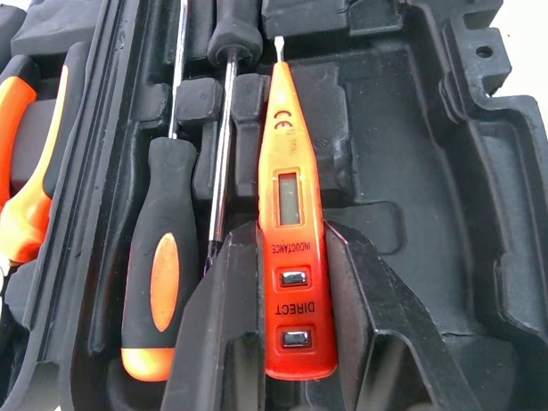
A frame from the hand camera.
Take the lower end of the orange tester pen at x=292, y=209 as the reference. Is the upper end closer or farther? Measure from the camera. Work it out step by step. Ends: upper x=278, y=37; lower x=305, y=380
Axis, lower to upper (right, down, forward): [-0.05, -0.88, 0.48]
Result: Farther.
